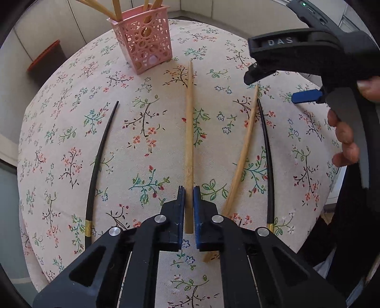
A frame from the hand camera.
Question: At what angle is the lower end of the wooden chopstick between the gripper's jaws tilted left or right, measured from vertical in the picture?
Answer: 1° left.

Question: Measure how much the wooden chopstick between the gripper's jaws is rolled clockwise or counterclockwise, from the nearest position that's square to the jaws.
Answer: 0°.

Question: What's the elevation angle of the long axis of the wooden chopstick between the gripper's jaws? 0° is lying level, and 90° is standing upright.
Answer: 4°.

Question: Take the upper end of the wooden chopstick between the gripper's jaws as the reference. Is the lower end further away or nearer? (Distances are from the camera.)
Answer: Nearer.

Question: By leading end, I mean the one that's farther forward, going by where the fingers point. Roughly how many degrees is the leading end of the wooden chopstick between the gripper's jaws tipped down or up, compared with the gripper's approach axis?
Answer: 51° up.

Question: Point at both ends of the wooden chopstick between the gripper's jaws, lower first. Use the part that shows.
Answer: (188,233) and (190,60)

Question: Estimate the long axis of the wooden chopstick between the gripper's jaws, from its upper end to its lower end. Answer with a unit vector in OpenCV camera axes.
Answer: [-0.01, 0.91, -0.41]

